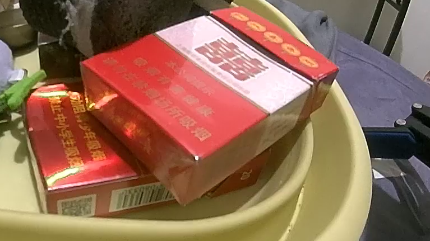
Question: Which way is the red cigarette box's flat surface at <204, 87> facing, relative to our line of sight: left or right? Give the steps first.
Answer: Normal (right, down, forward): [0.27, -0.70, -0.66]
Result: right

